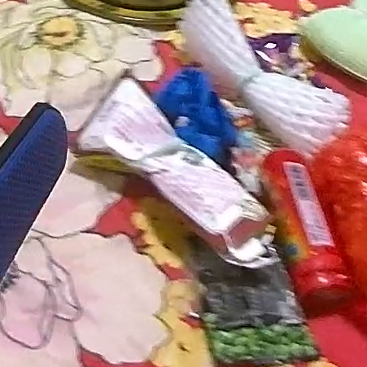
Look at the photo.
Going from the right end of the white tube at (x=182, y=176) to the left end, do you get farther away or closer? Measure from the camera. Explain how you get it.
Ends: left (x=100, y=101); right (x=267, y=245)
Axis, right to left (right, down, forward): [-0.69, -0.62, 0.38]
Result: farther away

